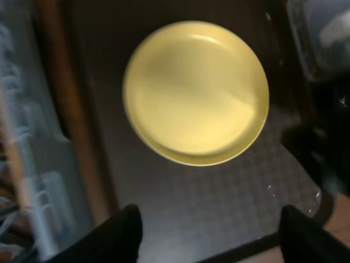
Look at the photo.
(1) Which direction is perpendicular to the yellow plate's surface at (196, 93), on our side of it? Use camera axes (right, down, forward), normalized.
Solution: (0.08, -0.07, -0.99)
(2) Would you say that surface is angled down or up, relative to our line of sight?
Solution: Up
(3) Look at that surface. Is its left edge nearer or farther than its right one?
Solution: Nearer
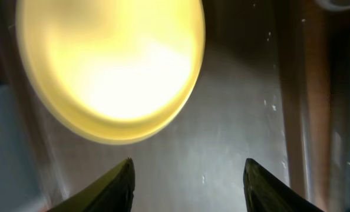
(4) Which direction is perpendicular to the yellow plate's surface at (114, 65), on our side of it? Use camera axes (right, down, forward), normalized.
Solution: (-0.33, 0.23, -0.91)
